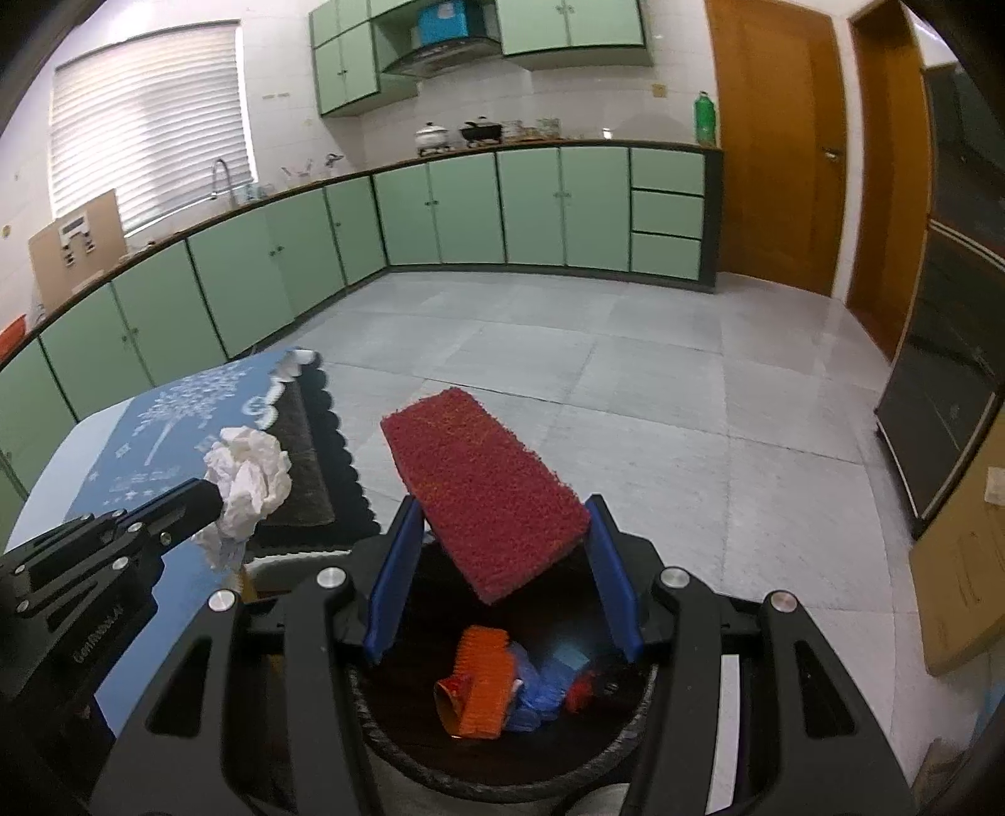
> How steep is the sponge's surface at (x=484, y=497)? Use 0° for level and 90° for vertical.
7 degrees
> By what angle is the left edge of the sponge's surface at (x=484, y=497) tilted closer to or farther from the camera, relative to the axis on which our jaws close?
Farther from the camera by 5 degrees
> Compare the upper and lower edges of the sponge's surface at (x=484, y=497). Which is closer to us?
The lower edge
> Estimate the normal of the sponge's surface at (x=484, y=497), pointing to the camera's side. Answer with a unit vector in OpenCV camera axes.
(-0.09, -0.72, -0.69)
